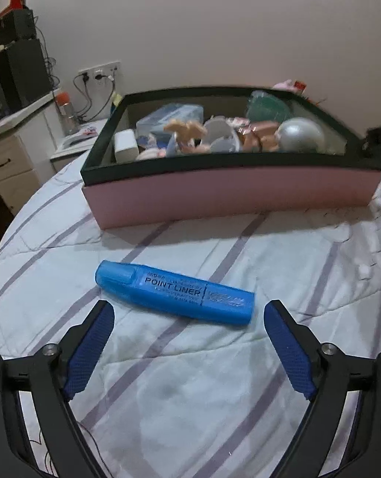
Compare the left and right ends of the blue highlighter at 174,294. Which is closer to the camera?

the right end

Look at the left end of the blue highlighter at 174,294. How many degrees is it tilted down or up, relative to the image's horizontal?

15 degrees up

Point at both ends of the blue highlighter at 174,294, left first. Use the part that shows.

95,271 and 253,312

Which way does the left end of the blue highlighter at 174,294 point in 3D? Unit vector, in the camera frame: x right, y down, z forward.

[-0.96, -0.20, 0.17]

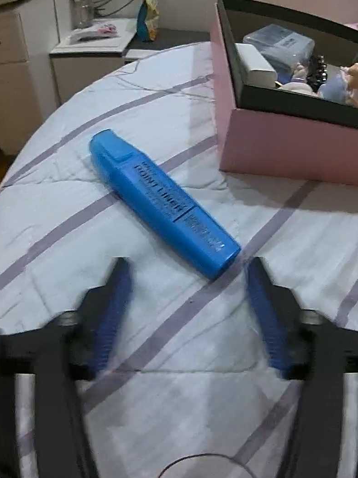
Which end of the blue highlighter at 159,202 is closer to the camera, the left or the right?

the right end

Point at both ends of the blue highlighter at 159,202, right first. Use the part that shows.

228,265 and 92,137

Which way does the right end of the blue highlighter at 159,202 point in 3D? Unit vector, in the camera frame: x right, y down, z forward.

[0.70, 0.67, -0.25]

